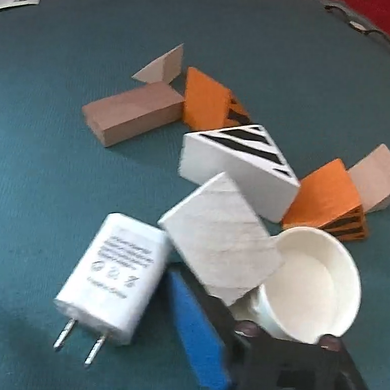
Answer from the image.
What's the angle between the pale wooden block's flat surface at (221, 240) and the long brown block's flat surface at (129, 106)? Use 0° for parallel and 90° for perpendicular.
36 degrees

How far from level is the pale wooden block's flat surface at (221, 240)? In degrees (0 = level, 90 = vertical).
38 degrees

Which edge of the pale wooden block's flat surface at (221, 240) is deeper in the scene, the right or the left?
the right edge

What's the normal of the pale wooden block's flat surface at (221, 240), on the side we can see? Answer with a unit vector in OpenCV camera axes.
x=0.11, y=0.00, z=-0.99

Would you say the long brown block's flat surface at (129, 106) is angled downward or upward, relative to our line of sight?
upward

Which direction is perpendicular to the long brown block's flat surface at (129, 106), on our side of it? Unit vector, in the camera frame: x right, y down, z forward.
x=0.17, y=-0.59, z=-0.79

